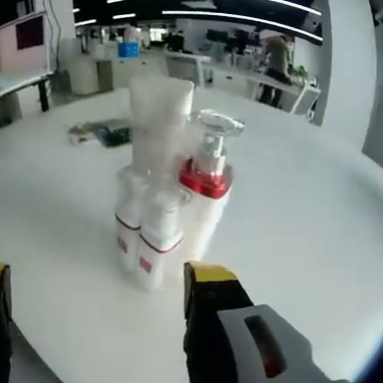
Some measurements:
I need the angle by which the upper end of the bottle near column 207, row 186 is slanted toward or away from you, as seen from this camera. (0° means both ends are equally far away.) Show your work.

Ends: upper column 213, row 110; lower column 191, row 261
Axis, lower to upper (right, down, forward): [0.11, -0.90, -0.41]
Result: Toward me by 26 degrees

